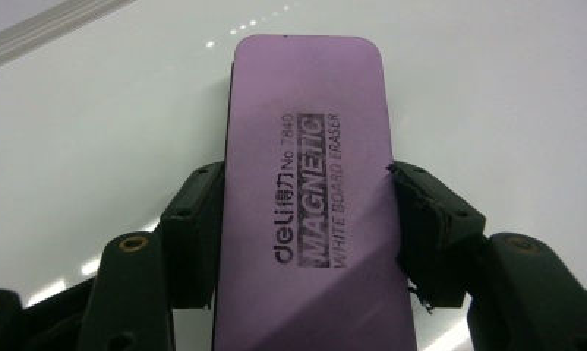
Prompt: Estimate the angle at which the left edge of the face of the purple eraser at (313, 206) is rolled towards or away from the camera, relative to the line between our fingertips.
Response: Towards the camera by 2°

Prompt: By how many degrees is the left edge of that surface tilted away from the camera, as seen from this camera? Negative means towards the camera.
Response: -9

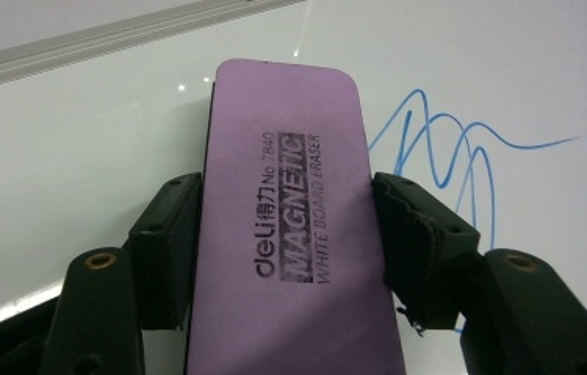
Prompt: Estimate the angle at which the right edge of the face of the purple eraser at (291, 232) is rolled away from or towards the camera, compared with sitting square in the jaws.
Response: Away from the camera by 5°

